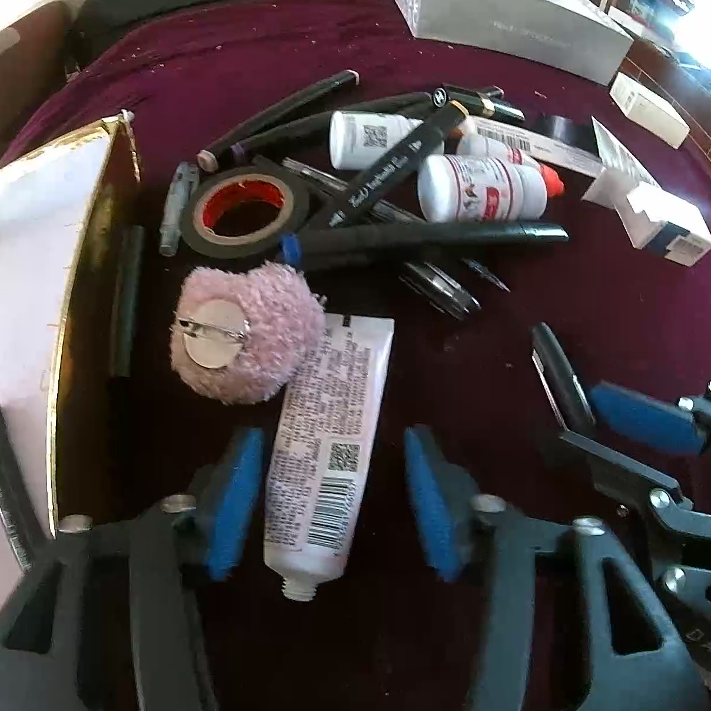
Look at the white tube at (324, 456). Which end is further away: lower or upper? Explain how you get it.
Ends: lower (290, 598); upper (357, 311)
Axis, upper to lower (right, down, forward): [-0.19, 0.89, -0.42]
Result: The upper end
